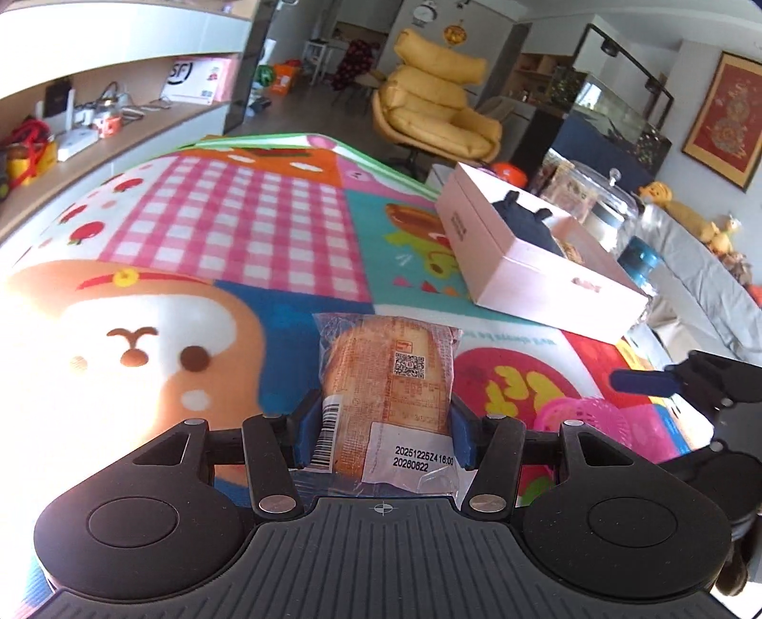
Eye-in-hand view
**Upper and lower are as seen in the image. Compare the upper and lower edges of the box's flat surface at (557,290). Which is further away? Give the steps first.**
Normal (right, down, forward): (0.06, 0.61, -0.79)
Result: the lower edge

